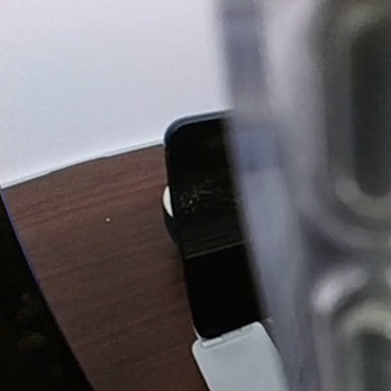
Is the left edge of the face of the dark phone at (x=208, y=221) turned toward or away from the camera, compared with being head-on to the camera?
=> Toward
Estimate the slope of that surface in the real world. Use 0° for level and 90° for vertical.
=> 79 degrees
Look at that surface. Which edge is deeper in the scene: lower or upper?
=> Lower
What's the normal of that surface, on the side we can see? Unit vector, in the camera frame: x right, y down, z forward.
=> x=0.26, y=0.43, z=-0.86
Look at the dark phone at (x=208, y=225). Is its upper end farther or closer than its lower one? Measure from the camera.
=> Closer
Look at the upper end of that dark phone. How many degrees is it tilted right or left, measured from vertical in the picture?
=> Left by 10 degrees
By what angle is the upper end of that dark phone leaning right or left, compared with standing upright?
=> Left by 5 degrees
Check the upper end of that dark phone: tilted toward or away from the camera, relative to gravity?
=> Away
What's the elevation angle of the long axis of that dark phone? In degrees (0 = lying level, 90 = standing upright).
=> 79 degrees
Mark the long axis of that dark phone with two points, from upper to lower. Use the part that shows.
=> (x=192, y=116) and (x=229, y=334)
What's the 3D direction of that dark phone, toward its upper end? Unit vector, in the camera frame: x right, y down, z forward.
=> x=-0.16, y=-0.86, z=-0.48
